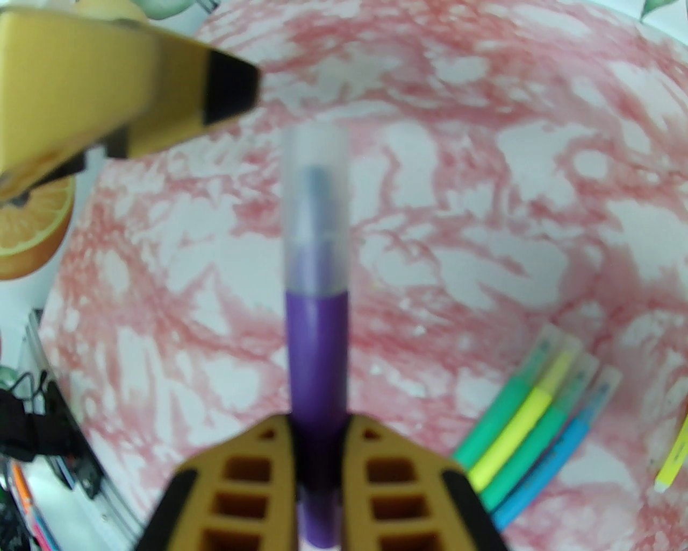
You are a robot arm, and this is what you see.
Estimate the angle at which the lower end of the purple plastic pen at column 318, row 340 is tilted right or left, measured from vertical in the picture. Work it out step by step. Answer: Ends: lower column 321, row 548; upper column 316, row 122
Result: right by 1 degree
